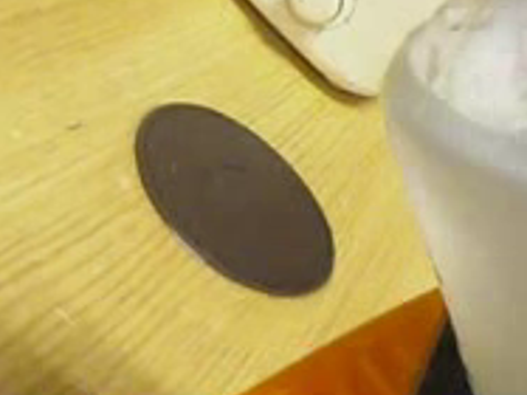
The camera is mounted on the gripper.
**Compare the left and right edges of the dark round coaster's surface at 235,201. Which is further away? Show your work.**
Normal (right, down, forward): [0.60, -0.52, -0.60]
Result: right

